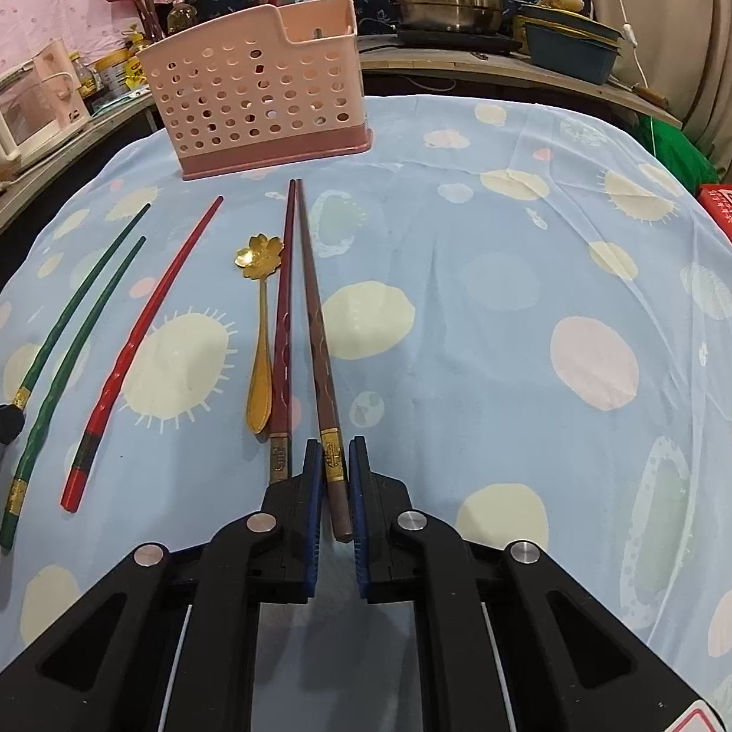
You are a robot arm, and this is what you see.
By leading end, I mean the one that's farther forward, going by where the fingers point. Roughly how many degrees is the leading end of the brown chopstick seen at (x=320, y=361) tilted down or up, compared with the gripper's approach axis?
38 degrees up
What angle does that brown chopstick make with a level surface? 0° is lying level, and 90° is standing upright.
1 degree
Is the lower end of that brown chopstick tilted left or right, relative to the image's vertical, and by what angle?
7 degrees right
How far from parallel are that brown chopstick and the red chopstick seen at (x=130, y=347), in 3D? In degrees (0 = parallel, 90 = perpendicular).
15 degrees
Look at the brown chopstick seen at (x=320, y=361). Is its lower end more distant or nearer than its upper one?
Nearer
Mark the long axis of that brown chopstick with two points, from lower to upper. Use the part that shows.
(x=345, y=542) and (x=298, y=179)
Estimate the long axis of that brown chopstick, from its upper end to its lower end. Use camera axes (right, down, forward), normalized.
[0.18, 0.79, -0.58]
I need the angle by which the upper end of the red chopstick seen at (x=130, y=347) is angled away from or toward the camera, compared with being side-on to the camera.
33 degrees away
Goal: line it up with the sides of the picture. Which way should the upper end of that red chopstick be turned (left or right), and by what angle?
Turn it 26 degrees left
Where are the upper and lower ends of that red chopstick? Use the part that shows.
(x=222, y=196) and (x=67, y=511)
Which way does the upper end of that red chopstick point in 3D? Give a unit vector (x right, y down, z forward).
[0.08, -0.82, 0.56]
